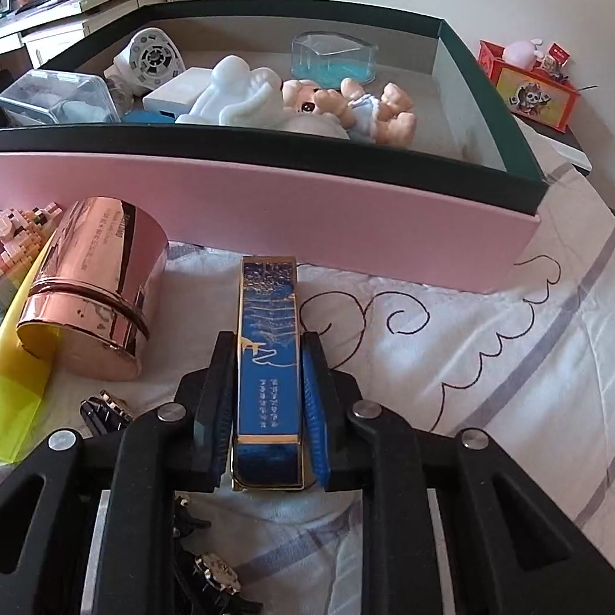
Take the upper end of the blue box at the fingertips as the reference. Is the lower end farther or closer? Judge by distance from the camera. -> closer
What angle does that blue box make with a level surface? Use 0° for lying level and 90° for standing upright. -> 5°
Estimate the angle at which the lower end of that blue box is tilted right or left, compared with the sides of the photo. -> 1° right
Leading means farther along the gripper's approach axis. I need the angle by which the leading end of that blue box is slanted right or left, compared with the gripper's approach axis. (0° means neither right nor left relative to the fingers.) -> 1° left
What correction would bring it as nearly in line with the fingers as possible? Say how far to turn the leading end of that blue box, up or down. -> turn it 32° down
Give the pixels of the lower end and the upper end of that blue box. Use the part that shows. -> (270,489) and (265,257)
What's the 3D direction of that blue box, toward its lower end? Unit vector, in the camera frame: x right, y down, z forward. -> [0.09, 0.82, -0.57]
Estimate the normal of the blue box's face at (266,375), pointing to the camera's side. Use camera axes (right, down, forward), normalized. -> [0.08, -0.59, -0.81]
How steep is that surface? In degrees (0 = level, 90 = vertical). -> 6°
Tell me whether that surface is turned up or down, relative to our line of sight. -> up
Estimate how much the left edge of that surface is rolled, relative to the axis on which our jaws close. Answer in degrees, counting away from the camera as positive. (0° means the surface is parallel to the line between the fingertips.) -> 1
